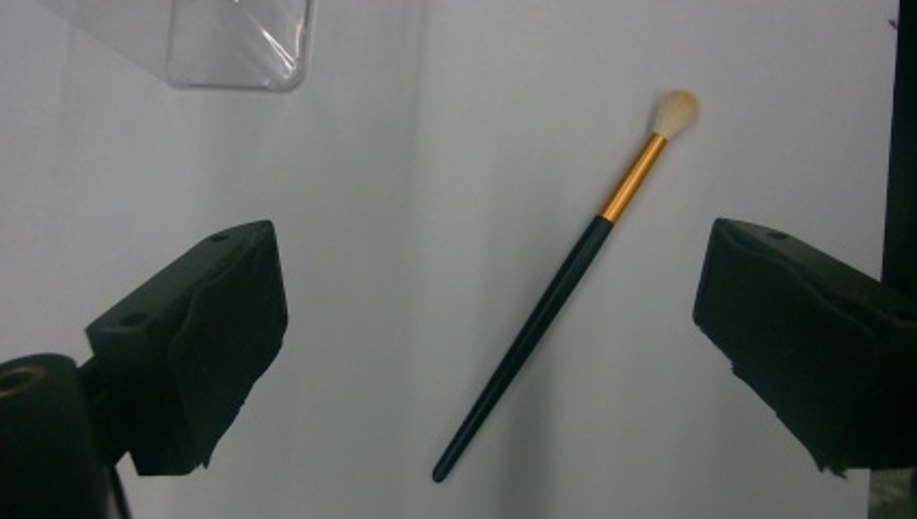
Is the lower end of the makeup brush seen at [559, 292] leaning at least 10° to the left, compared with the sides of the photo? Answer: Yes
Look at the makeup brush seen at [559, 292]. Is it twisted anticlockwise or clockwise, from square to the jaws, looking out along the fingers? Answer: Clockwise
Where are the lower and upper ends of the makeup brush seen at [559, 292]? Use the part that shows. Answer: [434, 480] and [689, 93]
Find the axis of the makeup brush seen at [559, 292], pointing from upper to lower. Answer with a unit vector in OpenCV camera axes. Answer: (-0.54, 0.84, 0.04)
